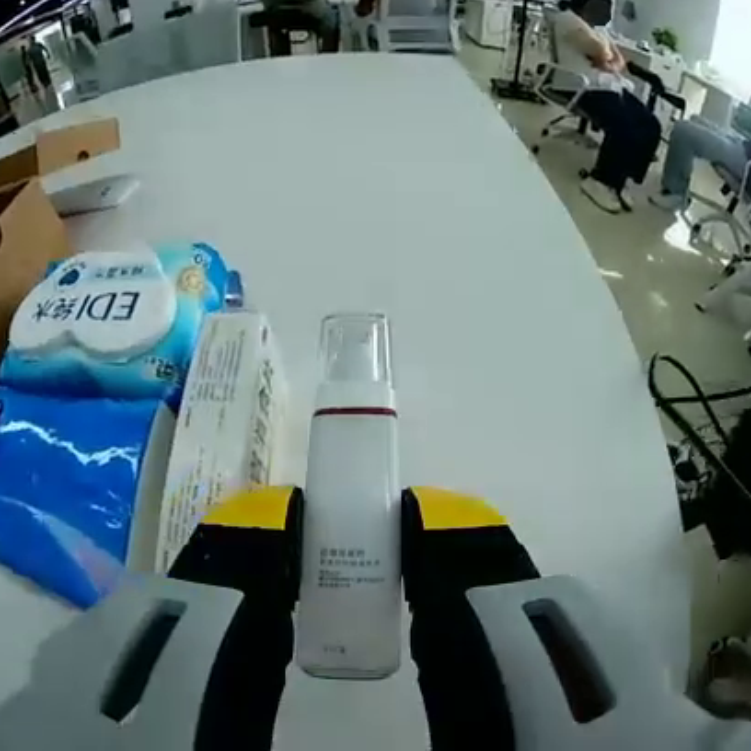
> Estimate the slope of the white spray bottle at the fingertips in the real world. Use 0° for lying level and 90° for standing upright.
4°
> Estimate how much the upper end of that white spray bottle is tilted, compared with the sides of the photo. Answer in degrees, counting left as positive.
-2
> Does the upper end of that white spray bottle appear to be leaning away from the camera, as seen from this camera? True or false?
true
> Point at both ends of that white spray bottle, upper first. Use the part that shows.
<355, 315> and <344, 678>
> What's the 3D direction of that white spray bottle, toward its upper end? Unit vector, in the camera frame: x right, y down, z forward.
[-0.02, -0.88, 0.47]
